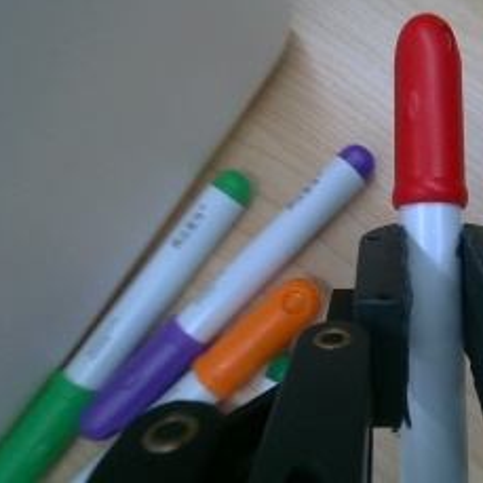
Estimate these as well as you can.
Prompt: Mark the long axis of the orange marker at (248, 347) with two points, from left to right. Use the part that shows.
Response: (168, 417) and (316, 287)

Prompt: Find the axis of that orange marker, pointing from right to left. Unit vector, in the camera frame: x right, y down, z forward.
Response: x=-0.75, y=0.65, z=0.13

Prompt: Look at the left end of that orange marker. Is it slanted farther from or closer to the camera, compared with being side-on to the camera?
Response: Farther

